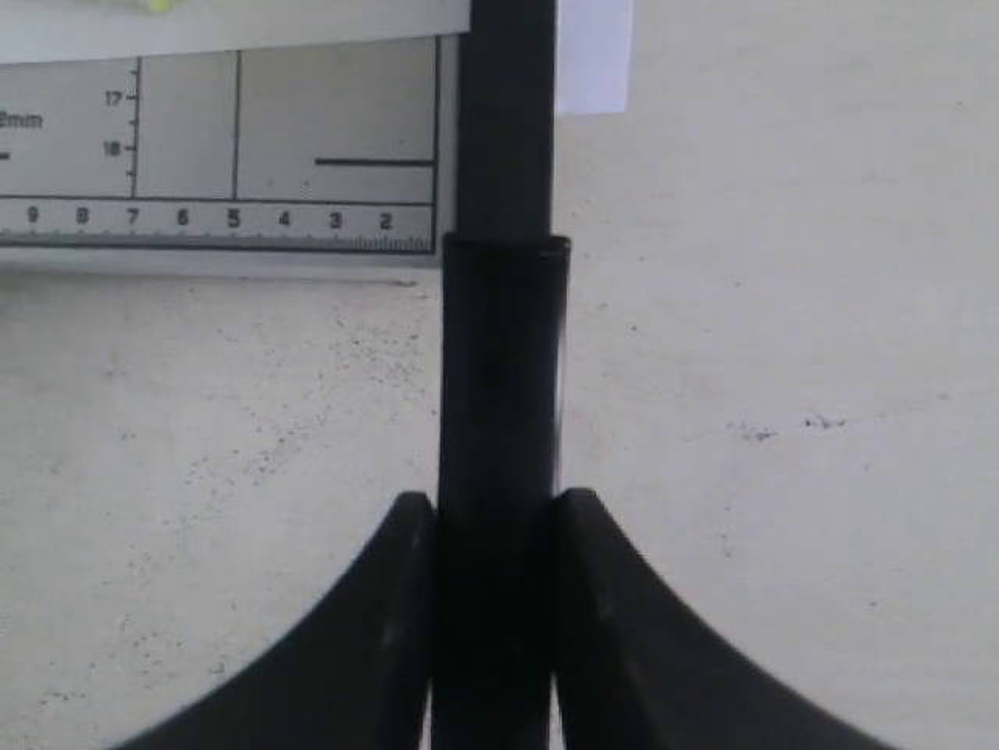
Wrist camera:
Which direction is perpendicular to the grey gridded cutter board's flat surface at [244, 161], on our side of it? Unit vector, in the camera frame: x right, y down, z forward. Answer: [-0.05, 0.03, -1.00]
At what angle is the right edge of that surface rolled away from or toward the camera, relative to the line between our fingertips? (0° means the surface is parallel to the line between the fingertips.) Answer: 4° toward
